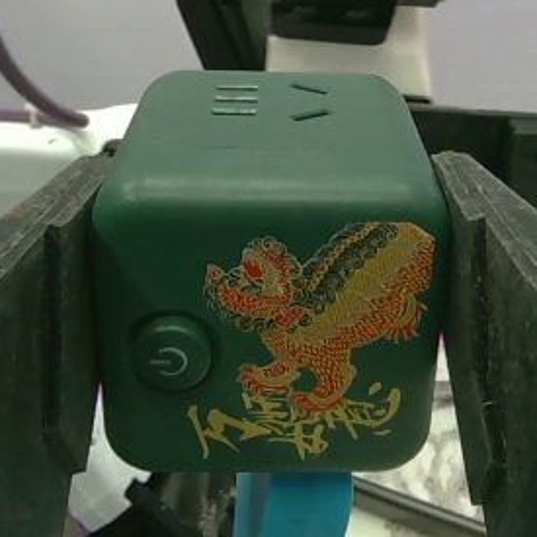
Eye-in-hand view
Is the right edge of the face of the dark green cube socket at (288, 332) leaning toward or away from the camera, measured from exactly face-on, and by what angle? 0 degrees.
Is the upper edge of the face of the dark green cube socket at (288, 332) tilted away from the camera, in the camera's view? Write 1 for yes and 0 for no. 0
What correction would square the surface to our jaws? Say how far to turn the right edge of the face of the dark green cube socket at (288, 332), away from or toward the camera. Turn it toward the camera by 1 degree.
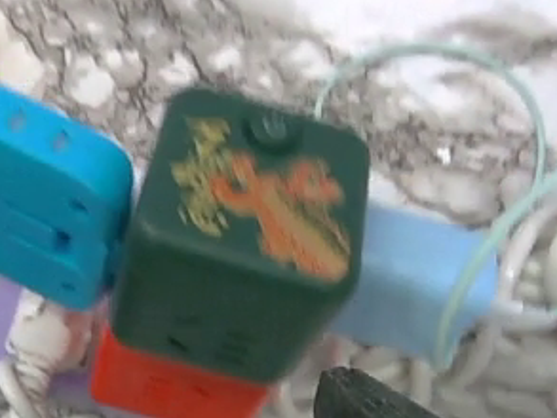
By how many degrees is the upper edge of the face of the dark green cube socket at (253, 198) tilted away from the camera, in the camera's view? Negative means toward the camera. 32
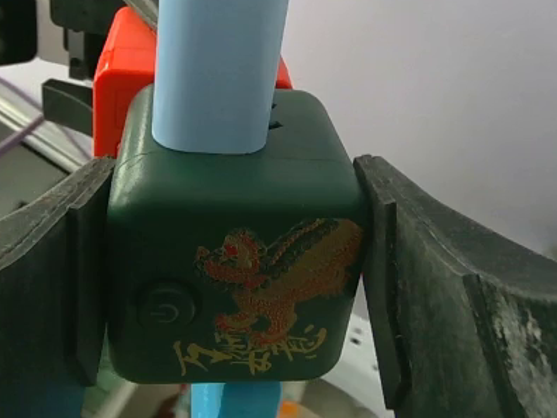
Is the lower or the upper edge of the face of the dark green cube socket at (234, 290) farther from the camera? Lower.
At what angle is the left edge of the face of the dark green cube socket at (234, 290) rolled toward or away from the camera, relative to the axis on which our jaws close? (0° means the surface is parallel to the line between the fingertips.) Toward by 4 degrees.
